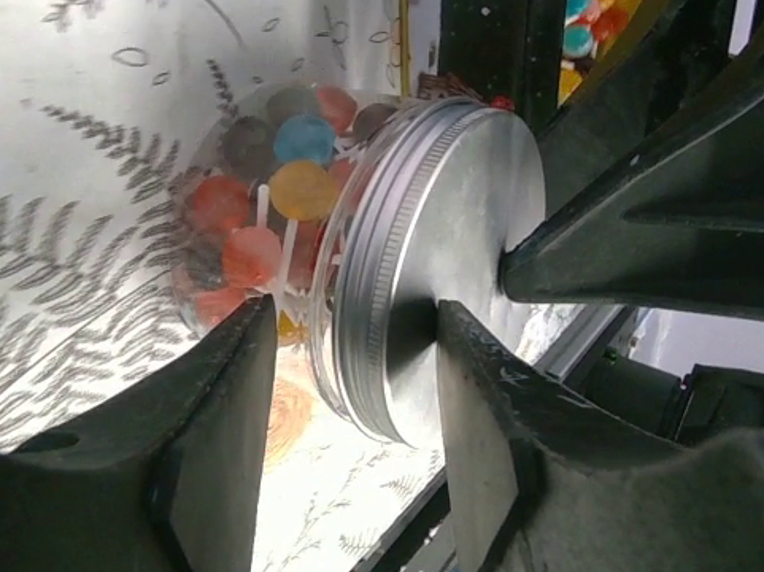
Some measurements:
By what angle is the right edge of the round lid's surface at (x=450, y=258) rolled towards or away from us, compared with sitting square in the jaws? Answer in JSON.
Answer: {"direction": "away", "degrees": 55}
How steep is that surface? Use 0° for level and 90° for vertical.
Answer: 2°
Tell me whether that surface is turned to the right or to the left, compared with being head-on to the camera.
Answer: right
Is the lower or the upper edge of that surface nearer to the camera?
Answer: upper
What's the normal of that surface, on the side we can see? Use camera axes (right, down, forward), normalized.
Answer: [0.83, 0.26, -0.50]
